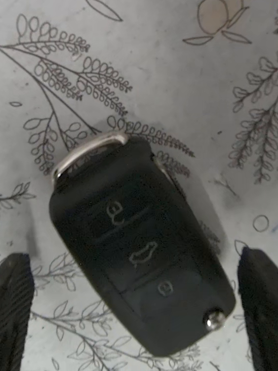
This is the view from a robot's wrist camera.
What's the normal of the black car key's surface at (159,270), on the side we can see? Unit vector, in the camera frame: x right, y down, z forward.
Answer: x=0.16, y=0.55, z=-0.82
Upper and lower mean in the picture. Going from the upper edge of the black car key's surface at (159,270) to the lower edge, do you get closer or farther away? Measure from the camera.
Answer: farther away
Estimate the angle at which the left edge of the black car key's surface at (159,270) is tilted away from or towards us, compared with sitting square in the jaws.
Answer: 8° towards us
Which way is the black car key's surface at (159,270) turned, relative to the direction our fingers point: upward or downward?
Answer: upward
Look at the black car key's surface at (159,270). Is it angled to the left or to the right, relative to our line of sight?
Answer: to the right
